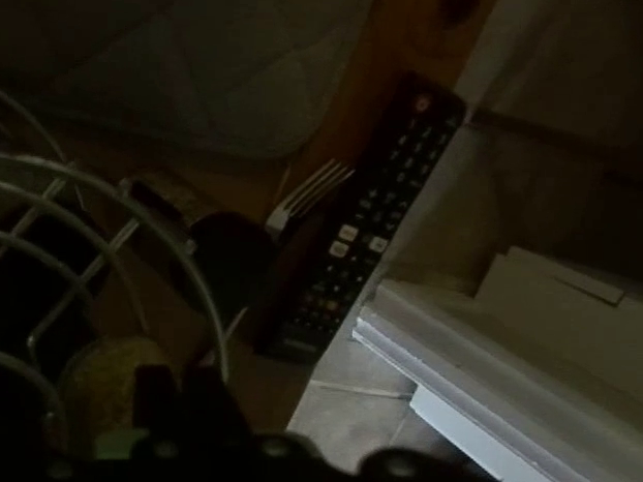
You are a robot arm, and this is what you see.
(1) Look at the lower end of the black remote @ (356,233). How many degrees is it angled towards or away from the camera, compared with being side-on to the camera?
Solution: away by 6 degrees
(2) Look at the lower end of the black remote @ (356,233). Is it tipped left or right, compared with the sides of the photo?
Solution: left
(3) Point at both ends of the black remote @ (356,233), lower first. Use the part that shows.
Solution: (282,366) and (439,84)
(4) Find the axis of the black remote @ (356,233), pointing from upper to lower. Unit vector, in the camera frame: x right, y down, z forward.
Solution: (-0.44, 0.89, 0.13)
